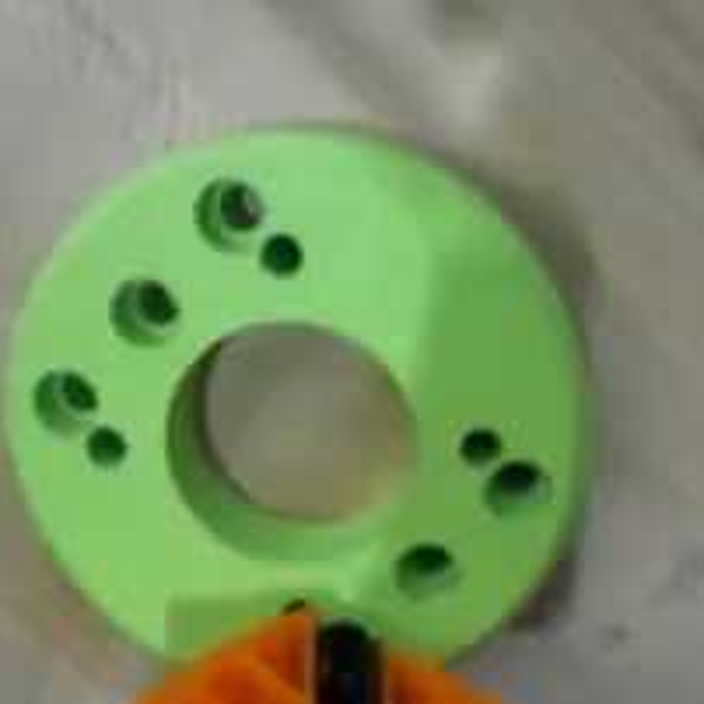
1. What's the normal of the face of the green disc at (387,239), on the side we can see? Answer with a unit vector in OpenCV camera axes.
x=-0.09, y=0.22, z=-0.97
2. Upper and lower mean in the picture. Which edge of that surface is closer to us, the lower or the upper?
The upper edge
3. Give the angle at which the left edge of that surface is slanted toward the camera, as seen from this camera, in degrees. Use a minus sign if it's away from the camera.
-4
